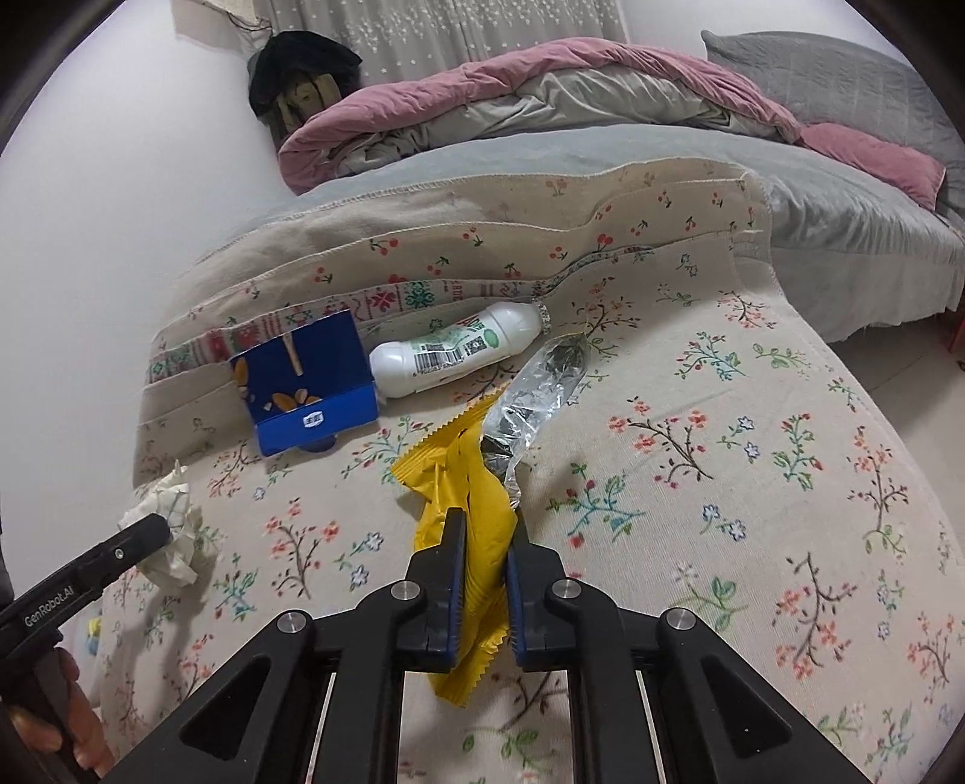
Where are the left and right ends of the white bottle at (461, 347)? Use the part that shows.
(375, 383) and (548, 315)
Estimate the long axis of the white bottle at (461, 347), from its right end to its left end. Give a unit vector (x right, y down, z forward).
x=-0.92, y=0.37, z=-0.08
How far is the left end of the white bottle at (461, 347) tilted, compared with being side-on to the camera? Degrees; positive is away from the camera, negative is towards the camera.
-4
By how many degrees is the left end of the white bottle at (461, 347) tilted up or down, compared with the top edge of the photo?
down by 21°
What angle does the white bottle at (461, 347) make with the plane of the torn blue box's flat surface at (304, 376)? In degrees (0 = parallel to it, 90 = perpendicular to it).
3°
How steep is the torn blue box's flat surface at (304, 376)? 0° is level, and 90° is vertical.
61°
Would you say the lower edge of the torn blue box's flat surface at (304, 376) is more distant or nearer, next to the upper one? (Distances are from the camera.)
more distant
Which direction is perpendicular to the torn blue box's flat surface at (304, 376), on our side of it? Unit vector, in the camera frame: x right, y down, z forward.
x=0.12, y=0.22, z=-0.97
